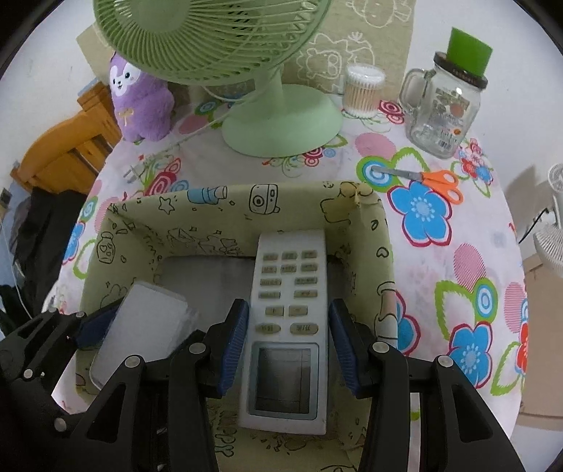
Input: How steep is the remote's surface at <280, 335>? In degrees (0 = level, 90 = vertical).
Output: 12 degrees
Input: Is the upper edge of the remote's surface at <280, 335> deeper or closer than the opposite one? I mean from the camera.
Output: deeper
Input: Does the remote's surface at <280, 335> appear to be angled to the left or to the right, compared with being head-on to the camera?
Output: left
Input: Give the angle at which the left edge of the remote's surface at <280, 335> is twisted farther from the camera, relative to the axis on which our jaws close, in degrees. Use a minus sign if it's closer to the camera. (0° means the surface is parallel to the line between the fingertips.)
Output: 12
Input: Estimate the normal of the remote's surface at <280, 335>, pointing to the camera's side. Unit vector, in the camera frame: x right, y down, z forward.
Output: [-0.23, -0.56, -0.79]
